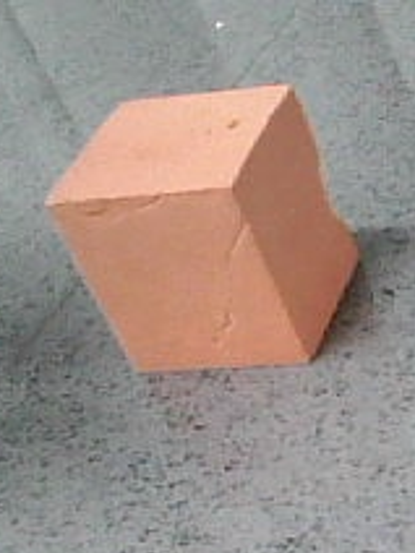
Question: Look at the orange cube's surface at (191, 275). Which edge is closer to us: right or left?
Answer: Right.

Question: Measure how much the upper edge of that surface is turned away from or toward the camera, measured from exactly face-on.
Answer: 38° toward.

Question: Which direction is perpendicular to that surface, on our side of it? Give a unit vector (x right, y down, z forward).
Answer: (-0.35, 0.57, -0.74)

